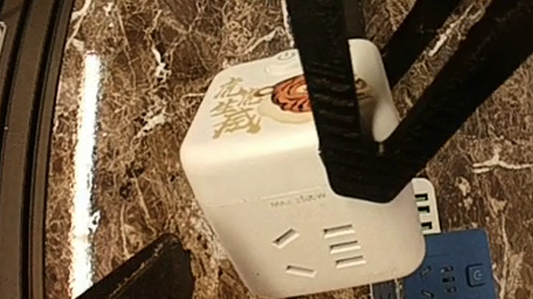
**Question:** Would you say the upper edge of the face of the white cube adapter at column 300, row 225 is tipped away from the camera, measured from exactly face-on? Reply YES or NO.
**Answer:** NO

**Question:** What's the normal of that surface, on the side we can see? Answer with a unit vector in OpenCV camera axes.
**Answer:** x=-0.15, y=0.53, z=-0.84

